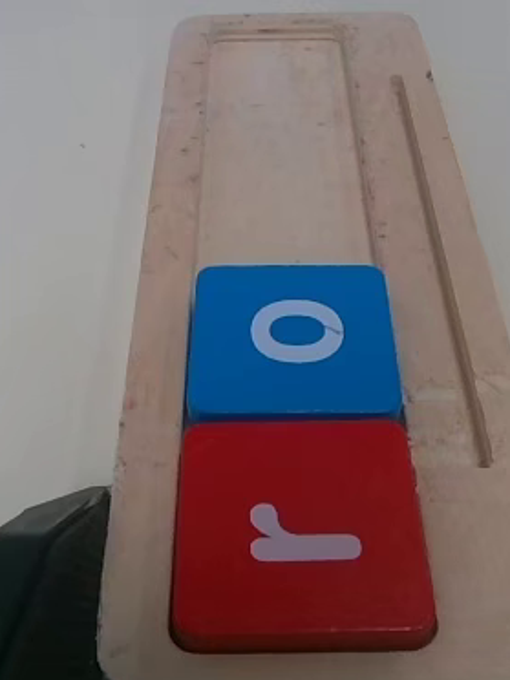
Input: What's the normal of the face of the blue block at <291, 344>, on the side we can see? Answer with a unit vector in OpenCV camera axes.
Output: (-0.01, -0.70, -0.71)
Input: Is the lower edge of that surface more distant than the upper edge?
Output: no
